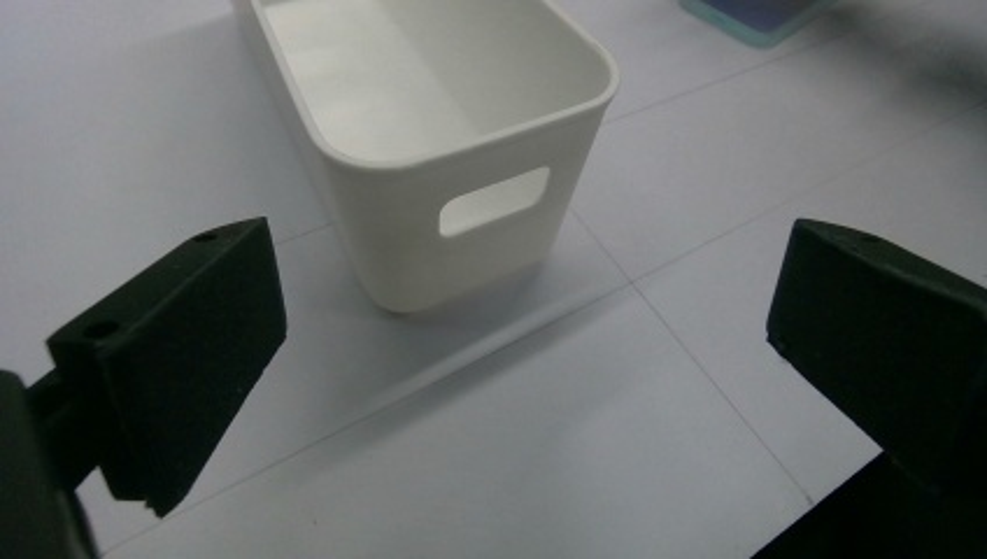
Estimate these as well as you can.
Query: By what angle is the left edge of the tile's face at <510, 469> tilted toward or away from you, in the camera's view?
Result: 6 degrees toward me
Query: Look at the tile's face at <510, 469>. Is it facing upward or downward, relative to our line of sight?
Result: Upward
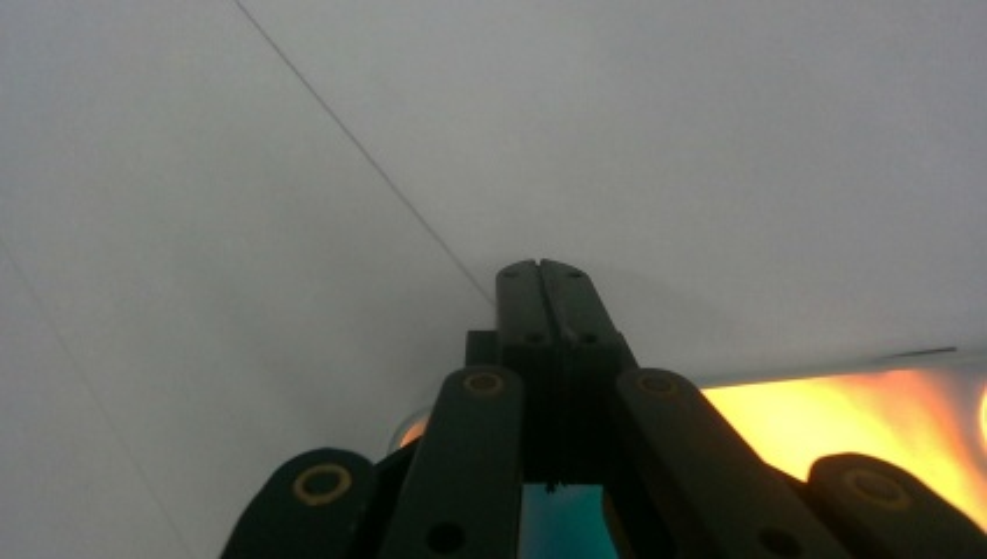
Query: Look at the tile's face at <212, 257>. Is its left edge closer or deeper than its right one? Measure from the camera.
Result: Deeper
